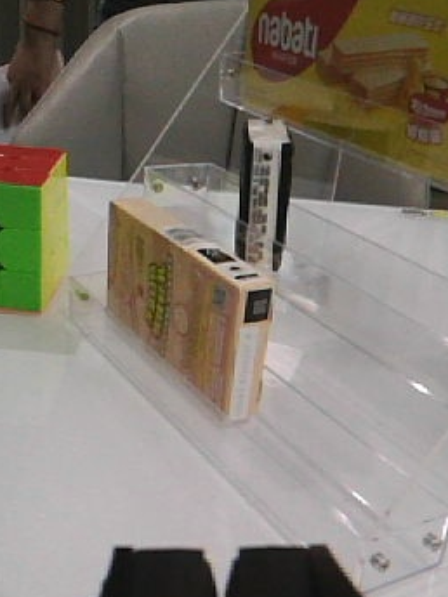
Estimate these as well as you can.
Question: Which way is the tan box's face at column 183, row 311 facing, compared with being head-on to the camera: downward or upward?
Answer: down

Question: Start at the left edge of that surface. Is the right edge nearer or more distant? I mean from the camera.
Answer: nearer

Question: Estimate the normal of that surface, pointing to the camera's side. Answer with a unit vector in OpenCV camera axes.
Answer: [-0.84, 0.14, -0.53]

